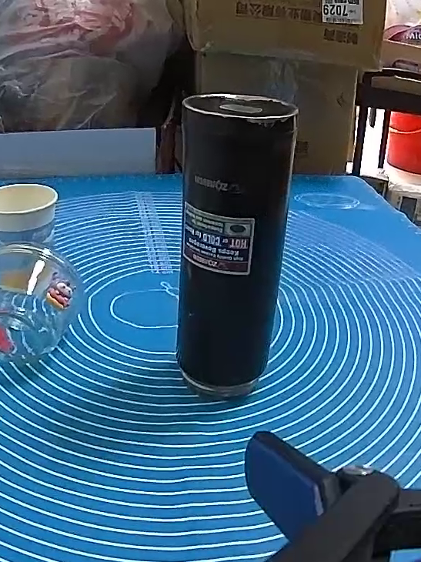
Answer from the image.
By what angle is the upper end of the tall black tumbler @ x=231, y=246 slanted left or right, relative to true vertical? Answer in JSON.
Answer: {"direction": "left", "degrees": 1}
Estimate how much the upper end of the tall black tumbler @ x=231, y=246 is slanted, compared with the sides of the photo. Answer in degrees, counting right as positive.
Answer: 4
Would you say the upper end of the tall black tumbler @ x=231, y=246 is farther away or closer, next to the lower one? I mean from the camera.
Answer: closer
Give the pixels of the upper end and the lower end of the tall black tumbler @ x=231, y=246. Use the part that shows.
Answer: x=238, y=95 and x=217, y=397
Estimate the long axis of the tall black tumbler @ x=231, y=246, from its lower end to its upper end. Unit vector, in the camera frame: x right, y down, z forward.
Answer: [0.06, -0.87, -0.49]
